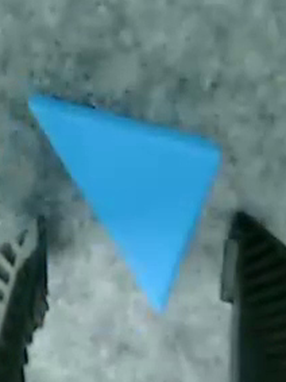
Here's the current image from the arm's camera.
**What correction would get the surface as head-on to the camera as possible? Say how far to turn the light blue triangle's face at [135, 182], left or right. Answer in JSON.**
{"turn": "right", "degrees": 3}

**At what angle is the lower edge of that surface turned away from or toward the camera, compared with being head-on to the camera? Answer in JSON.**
{"direction": "away", "degrees": 26}

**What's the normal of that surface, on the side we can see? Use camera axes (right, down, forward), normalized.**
x=-0.04, y=0.45, z=-0.89

